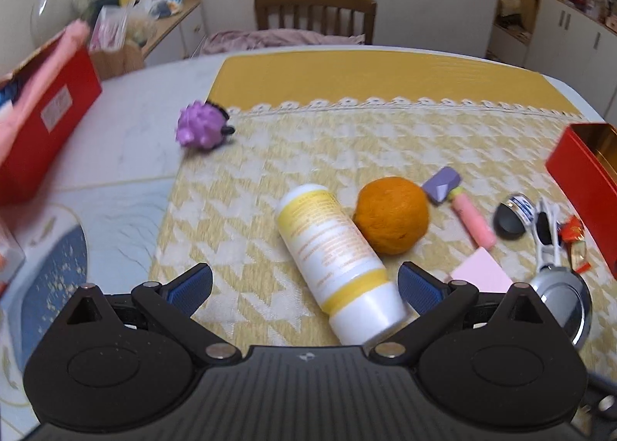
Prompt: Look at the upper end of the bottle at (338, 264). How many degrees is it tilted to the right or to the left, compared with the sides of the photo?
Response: Left by 31 deg

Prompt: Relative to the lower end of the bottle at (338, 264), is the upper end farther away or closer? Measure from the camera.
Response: Farther away

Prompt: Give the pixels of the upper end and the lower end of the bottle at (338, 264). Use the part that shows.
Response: (293, 189) and (382, 339)

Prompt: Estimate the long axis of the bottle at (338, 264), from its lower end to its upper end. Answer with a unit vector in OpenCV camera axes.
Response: x=-0.42, y=-0.74, z=0.53

